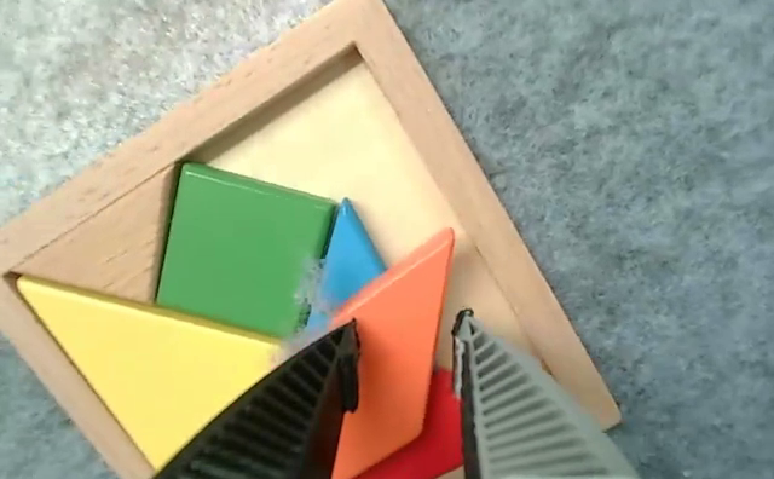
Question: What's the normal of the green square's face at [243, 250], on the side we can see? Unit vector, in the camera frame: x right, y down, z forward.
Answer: [-0.03, 0.20, -0.98]

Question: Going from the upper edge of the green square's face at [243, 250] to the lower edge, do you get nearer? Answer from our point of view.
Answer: no

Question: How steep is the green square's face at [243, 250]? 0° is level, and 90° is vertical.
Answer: 0 degrees

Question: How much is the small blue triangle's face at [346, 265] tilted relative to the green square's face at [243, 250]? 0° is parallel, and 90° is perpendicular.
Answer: 2 degrees

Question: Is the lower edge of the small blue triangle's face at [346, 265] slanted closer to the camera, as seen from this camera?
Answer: no

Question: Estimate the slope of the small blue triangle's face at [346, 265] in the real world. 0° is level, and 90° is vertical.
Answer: 2 degrees

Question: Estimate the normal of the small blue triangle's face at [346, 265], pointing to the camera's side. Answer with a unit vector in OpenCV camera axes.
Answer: [-0.01, 0.18, -0.98]

